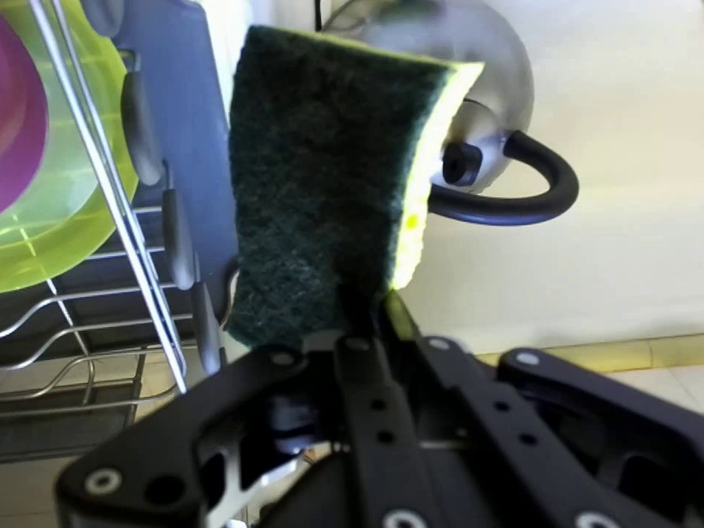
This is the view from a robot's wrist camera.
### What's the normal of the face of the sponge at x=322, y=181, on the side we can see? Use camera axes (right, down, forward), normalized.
x=-0.33, y=0.40, z=-0.86

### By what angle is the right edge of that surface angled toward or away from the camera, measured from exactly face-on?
Toward by 23°

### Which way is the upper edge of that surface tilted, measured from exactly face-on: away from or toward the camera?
Toward

